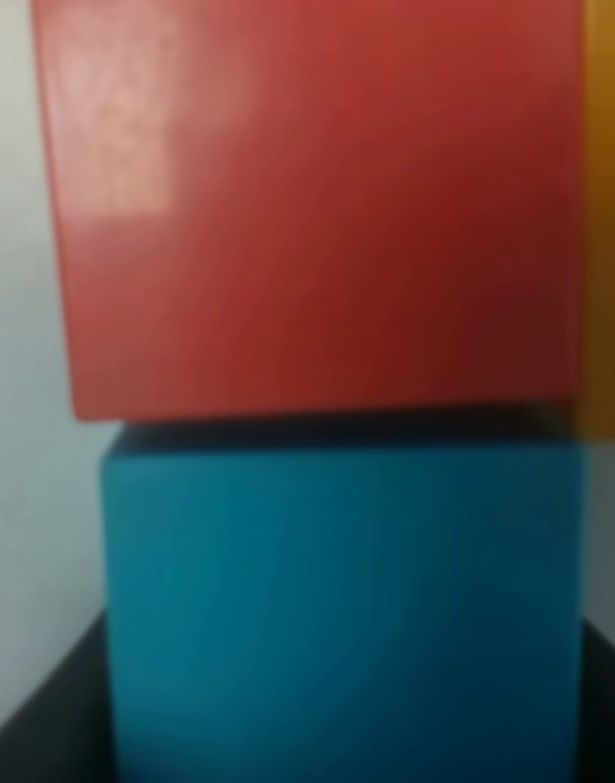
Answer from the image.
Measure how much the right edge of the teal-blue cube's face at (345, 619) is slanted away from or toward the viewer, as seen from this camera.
Away from the viewer by 2°

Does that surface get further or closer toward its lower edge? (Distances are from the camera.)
Further

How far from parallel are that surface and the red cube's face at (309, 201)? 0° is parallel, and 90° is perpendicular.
1°

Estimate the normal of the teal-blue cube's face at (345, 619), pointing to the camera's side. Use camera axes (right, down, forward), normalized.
(0.00, 0.22, -0.98)

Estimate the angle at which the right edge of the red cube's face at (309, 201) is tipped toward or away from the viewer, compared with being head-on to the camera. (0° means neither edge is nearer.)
Away from the viewer by 1°

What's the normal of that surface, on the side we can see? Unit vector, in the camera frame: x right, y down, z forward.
(0.02, 0.20, -0.98)

